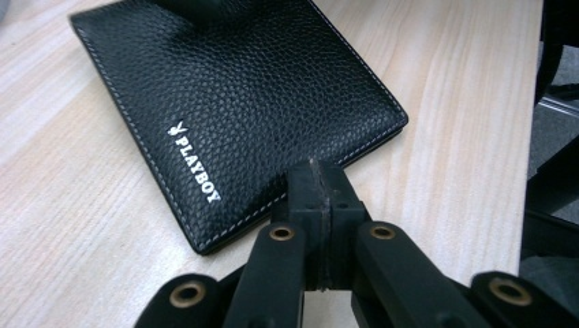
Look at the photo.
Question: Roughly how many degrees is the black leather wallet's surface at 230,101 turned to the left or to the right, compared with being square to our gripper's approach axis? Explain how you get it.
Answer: Normal (right, down, forward): [0.06, -0.41, -0.91]
Fingers: [0.00, -0.30, 0.95]
Result: to the right by 4°

